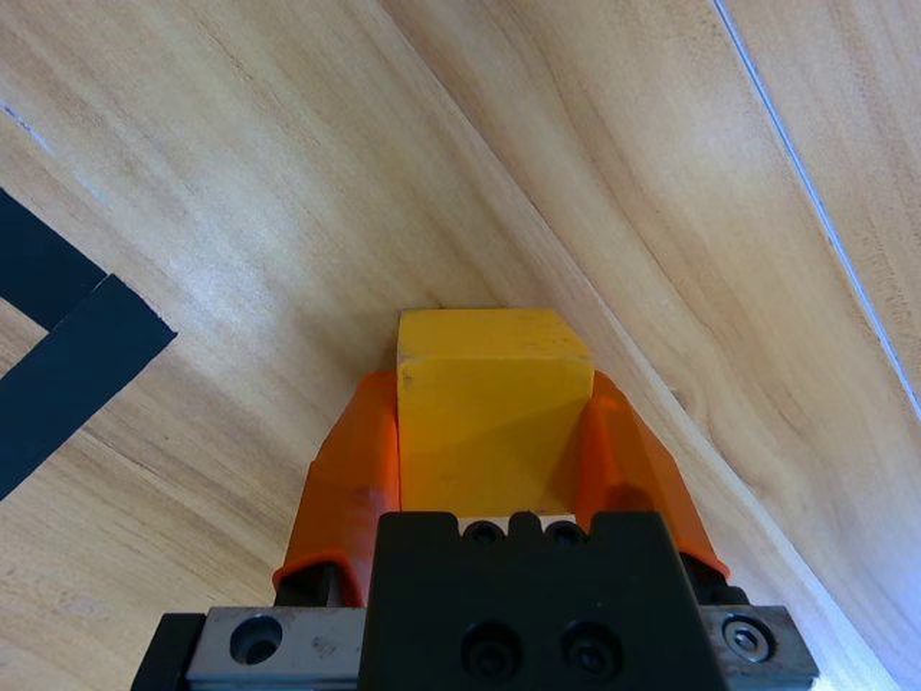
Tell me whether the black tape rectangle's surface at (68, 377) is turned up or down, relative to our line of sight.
Down.

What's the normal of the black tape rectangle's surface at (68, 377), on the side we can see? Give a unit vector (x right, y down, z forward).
x=0.22, y=0.32, z=-0.92

